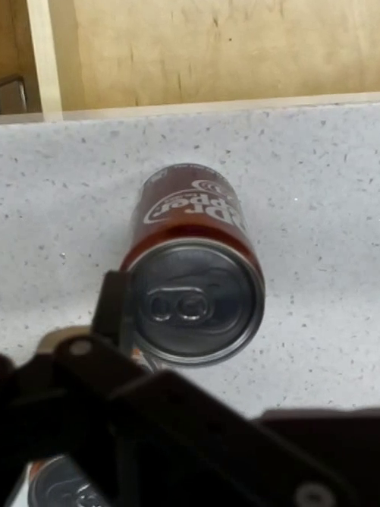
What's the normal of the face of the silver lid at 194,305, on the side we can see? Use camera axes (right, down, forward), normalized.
x=0.06, y=0.27, z=-0.96
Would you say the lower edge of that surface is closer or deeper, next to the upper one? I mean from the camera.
Deeper.
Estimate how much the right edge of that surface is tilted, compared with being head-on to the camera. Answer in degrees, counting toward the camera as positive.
-4
